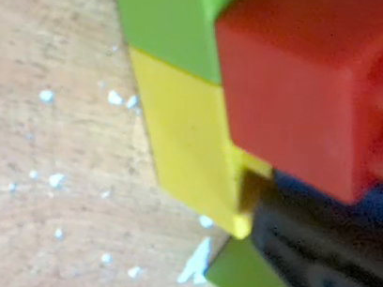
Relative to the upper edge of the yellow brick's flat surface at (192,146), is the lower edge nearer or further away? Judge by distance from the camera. Further away.
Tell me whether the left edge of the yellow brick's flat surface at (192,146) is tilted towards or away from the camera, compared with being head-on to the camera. Away.
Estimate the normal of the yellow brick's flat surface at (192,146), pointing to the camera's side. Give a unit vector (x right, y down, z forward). (-0.53, 0.70, -0.48)
